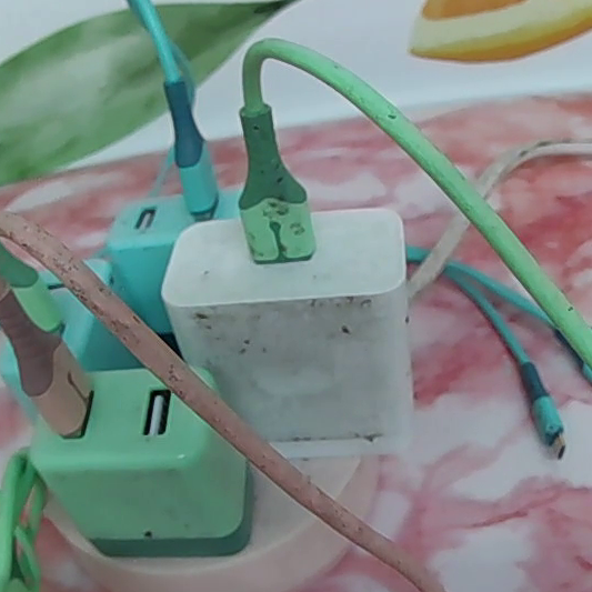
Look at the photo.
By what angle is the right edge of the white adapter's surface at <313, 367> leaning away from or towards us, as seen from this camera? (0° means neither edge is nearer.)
2° away
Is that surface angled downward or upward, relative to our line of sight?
down
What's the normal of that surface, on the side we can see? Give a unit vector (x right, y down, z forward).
(0.00, 0.61, -0.79)
